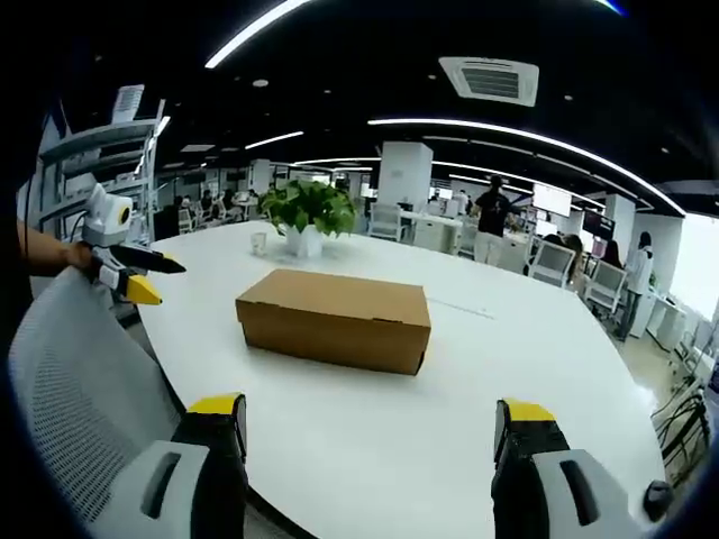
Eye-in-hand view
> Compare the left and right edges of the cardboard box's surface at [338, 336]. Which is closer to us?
right
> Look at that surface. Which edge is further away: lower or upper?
lower
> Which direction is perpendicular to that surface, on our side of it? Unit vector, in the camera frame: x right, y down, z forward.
[-0.16, 0.33, -0.93]
